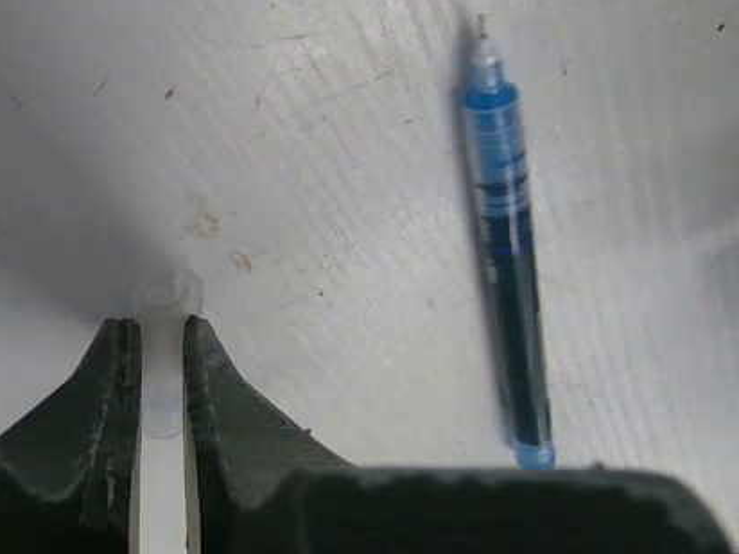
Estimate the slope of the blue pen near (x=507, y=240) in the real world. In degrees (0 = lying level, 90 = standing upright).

1 degree

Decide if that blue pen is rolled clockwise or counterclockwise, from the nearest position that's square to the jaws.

counterclockwise

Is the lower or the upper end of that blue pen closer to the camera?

the upper end

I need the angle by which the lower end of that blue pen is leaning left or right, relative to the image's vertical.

right by 7 degrees

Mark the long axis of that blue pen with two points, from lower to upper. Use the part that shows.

(x=534, y=468) and (x=480, y=17)

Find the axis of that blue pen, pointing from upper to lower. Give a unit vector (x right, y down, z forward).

[0.19, 0.72, 0.67]

